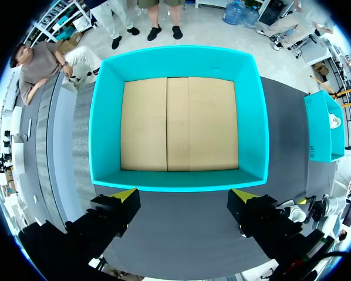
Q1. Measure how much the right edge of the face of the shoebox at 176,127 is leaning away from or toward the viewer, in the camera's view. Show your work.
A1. Normal (right, down, forward): (-0.06, -0.03, -1.00)
Result: 3 degrees toward.

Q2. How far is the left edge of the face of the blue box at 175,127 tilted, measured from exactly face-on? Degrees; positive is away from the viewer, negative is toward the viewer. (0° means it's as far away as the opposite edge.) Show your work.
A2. Normal (right, down, forward): (-0.06, -0.03, -1.00)
Result: 3

